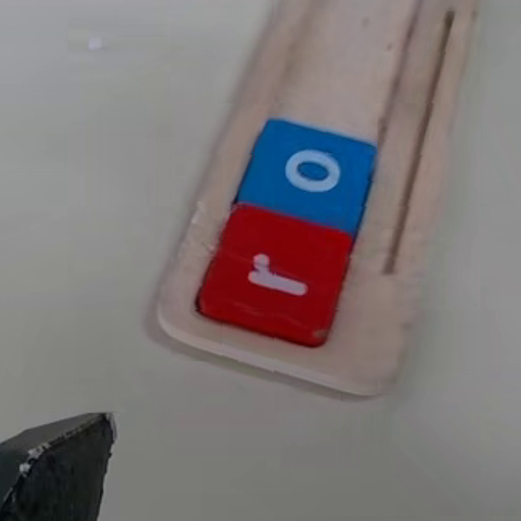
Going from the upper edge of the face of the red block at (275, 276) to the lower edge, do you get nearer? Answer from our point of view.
yep
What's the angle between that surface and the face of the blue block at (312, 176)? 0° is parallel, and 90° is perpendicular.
0 degrees
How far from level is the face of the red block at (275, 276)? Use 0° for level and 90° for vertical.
3 degrees
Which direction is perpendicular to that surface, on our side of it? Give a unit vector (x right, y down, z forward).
(0.06, -0.57, -0.82)
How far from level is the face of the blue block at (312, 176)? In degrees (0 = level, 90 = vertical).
3 degrees
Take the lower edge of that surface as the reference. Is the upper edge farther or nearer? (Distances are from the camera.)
farther
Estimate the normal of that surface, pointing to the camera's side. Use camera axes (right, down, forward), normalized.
(0.06, -0.57, -0.82)
